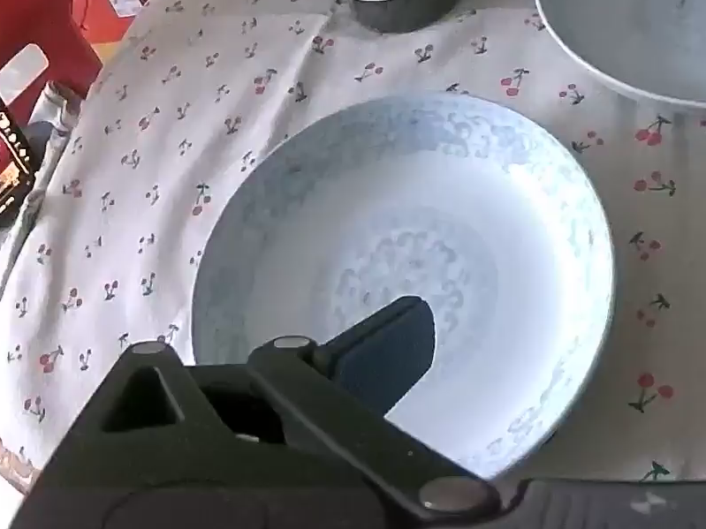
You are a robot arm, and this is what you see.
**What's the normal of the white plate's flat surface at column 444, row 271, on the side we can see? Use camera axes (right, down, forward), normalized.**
(-0.37, -0.44, -0.82)

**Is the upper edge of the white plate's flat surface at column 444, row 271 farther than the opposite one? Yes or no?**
yes

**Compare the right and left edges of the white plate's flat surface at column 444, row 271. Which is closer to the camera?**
the right edge

